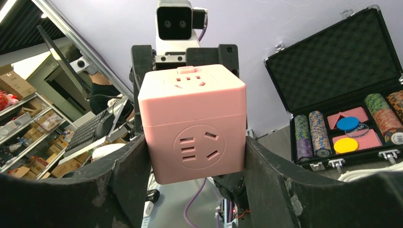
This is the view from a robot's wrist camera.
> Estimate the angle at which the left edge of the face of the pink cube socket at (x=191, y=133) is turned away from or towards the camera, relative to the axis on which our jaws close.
Towards the camera by 6°
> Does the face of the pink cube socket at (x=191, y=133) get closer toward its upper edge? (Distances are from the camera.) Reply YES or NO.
YES
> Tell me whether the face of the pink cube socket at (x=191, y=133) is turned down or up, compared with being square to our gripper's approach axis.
Up
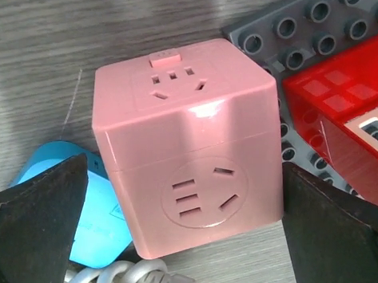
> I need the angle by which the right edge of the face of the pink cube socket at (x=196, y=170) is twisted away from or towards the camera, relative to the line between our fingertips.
Away from the camera by 13°
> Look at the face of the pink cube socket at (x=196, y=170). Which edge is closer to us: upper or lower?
The upper edge
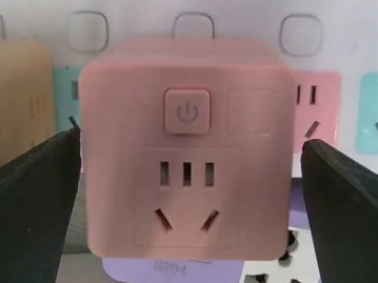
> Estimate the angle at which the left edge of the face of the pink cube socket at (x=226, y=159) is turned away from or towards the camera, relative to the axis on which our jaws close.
0°
